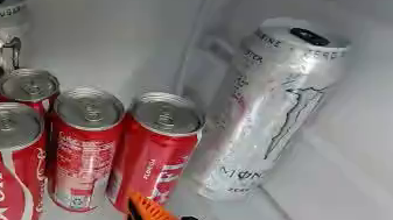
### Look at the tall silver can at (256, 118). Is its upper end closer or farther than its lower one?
Closer.

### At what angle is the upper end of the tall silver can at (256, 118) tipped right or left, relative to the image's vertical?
30° right.

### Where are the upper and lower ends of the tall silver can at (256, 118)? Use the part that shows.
(310, 21) and (209, 197)

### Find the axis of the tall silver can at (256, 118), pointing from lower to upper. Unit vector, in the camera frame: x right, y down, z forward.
x=0.29, y=-0.85, z=-0.45

